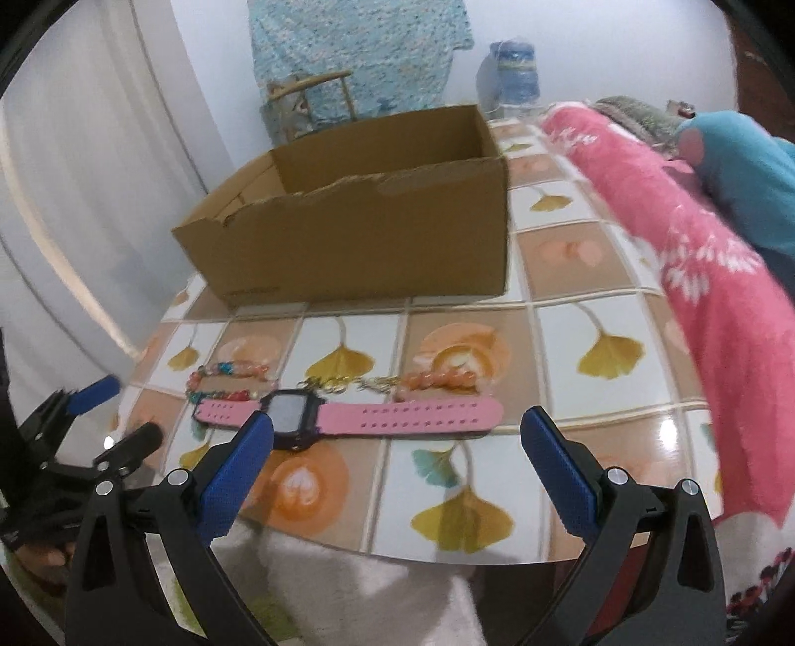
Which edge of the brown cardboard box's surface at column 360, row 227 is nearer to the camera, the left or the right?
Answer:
right
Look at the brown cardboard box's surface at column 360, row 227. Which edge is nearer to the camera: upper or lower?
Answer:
upper
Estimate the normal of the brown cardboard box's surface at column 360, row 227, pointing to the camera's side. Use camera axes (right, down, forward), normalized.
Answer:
[-0.18, 0.76, -0.62]
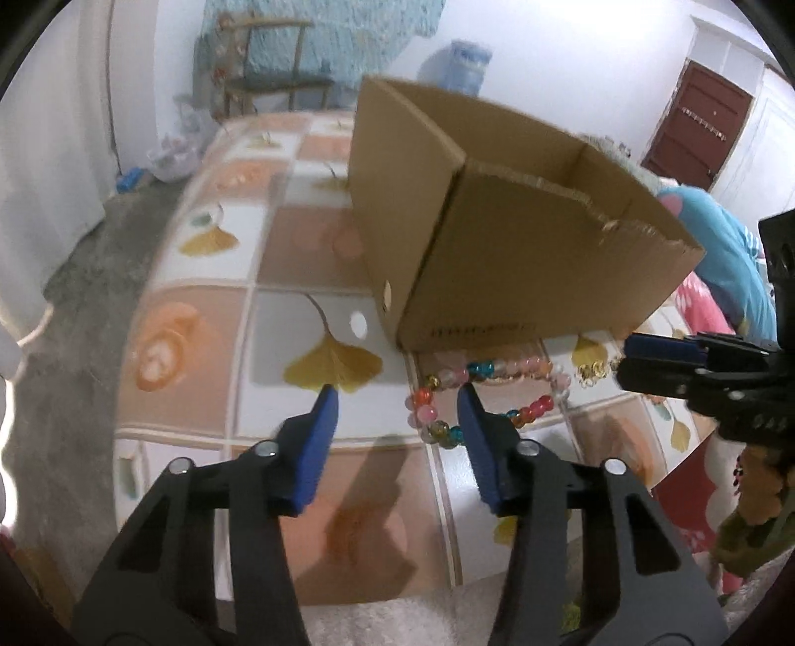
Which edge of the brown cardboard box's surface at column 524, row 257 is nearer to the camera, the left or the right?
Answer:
left
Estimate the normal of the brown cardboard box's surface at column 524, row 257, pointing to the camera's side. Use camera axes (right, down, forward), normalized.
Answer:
[0.23, 0.79, -0.57]
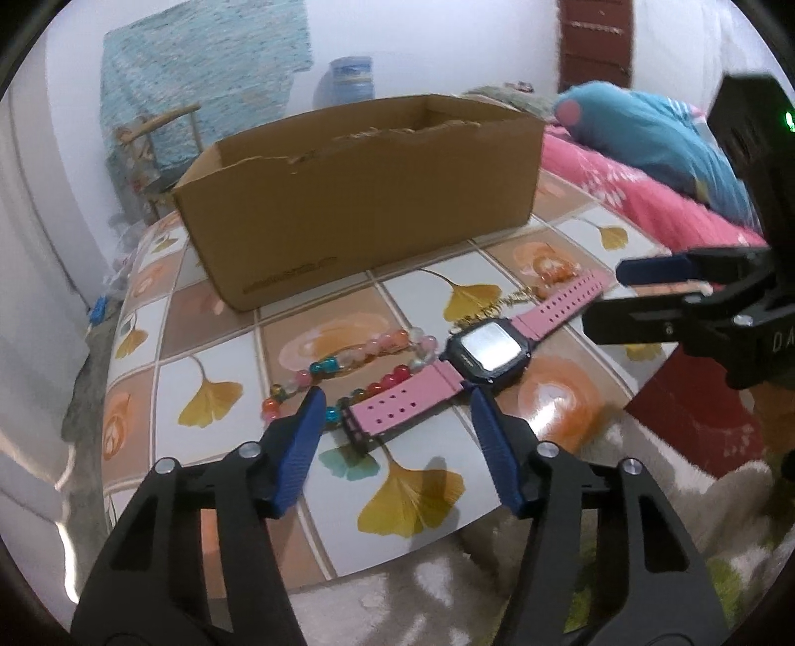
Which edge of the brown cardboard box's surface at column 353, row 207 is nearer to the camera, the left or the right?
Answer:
left
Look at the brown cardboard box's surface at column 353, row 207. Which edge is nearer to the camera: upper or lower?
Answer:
upper
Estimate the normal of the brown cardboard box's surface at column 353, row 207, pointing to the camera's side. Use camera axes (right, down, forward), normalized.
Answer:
[0.38, 0.68, -0.63]
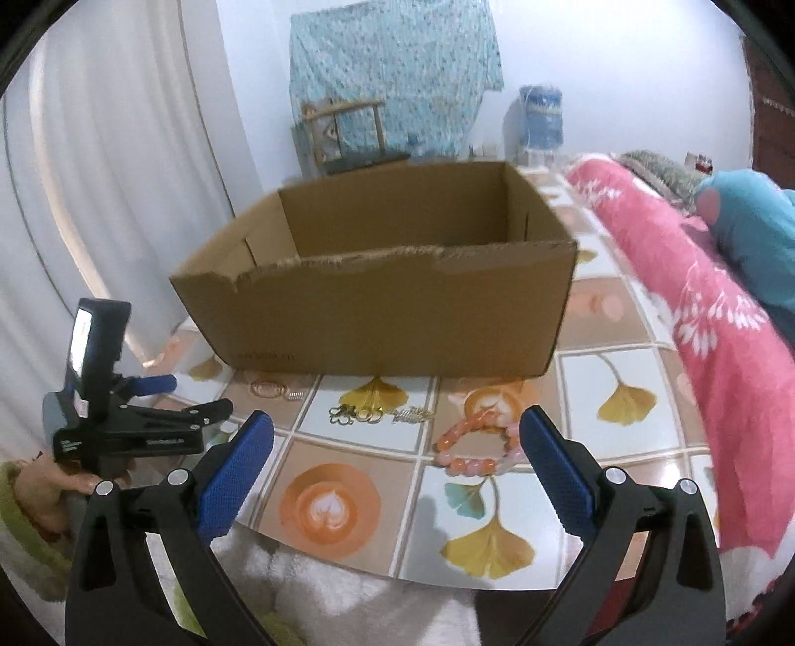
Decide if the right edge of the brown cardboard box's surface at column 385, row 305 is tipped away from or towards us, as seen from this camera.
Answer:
towards
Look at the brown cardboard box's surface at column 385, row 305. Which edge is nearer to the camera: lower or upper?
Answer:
upper
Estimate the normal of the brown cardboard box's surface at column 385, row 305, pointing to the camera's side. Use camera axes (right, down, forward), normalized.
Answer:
[-0.12, 0.63, -0.77]
